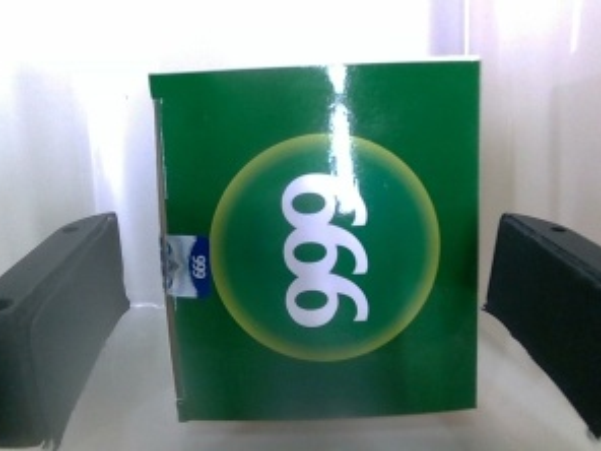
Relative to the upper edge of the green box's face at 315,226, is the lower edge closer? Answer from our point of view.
no
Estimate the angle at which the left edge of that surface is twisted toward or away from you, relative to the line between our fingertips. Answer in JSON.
{"direction": "away", "degrees": 1}
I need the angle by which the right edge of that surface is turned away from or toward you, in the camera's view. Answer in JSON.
{"direction": "away", "degrees": 5}
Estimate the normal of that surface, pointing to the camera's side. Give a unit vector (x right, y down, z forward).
[0.05, 0.16, -0.99]
